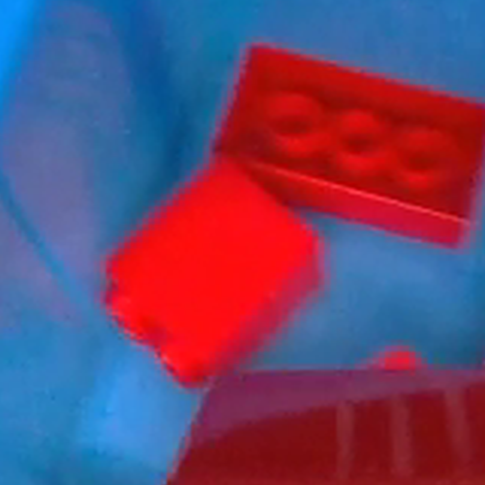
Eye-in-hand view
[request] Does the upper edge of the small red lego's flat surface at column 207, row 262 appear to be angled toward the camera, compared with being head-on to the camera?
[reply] no
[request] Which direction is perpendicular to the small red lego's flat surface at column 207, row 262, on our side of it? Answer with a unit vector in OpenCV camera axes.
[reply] x=-0.05, y=-0.30, z=-0.95
